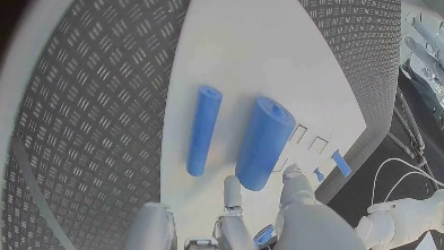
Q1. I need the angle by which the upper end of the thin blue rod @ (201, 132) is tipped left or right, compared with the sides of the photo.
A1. 11° right

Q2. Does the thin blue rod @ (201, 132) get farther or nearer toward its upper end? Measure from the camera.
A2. nearer

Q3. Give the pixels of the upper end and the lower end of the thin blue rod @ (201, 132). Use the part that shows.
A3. (211, 87) and (194, 176)

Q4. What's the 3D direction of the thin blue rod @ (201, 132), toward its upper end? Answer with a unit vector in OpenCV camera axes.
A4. [0.27, -0.90, -0.35]

